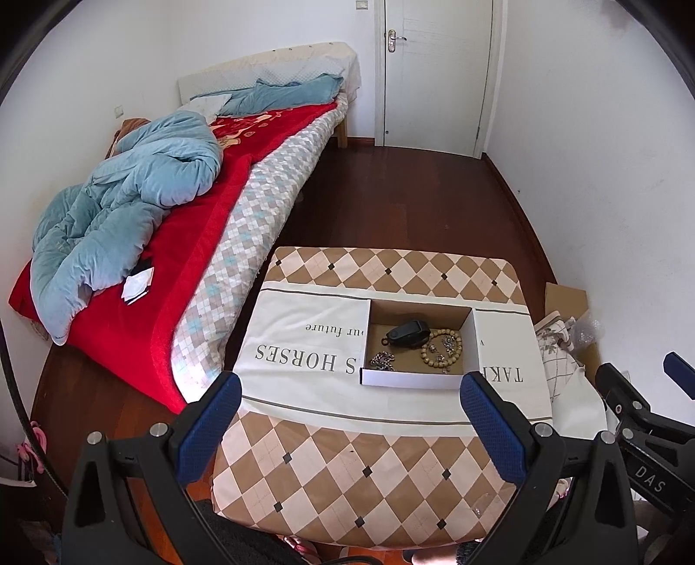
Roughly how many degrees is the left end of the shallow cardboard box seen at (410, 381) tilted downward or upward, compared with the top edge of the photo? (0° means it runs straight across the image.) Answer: up by 4°
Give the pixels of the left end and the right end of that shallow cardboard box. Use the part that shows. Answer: (359, 376) and (461, 383)
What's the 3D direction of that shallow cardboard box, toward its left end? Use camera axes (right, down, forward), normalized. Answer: [-0.99, -0.08, 0.10]
